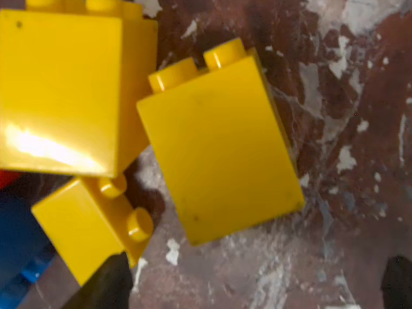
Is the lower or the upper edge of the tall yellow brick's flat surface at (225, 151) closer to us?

The upper edge

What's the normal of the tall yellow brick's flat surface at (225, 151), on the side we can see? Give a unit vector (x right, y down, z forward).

(-0.16, 0.32, -0.93)

